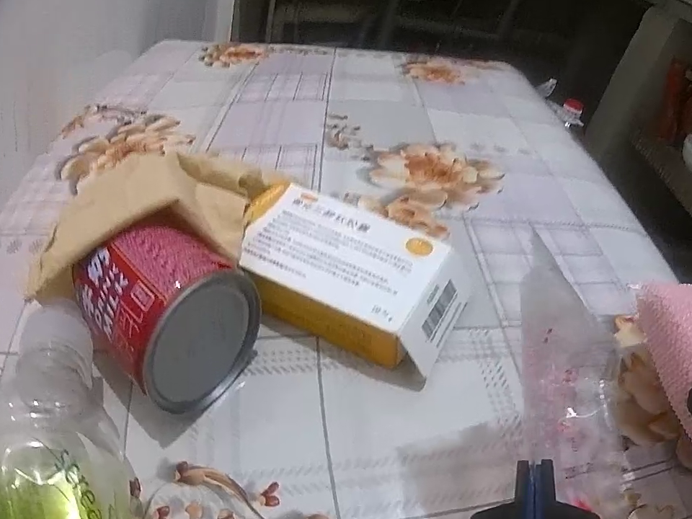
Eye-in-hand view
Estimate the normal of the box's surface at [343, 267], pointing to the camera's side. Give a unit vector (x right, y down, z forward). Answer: x=0.05, y=-0.74, z=-0.67
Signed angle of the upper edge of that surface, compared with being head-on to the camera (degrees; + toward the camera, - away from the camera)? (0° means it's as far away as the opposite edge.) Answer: -47
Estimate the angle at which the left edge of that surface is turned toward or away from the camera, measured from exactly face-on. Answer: 4 degrees toward
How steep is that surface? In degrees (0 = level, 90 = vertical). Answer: 1 degree
